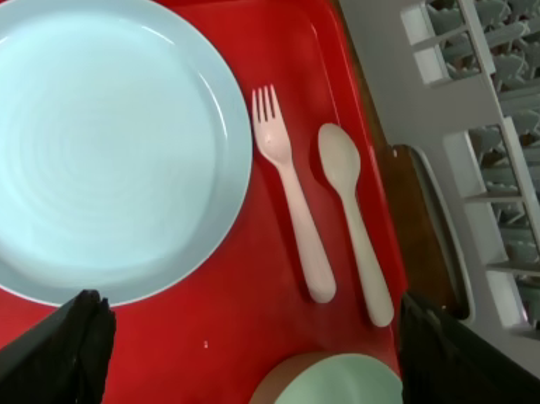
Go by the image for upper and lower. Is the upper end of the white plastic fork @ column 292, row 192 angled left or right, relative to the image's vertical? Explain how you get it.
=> Ends: upper column 257, row 89; lower column 328, row 301
Result: left
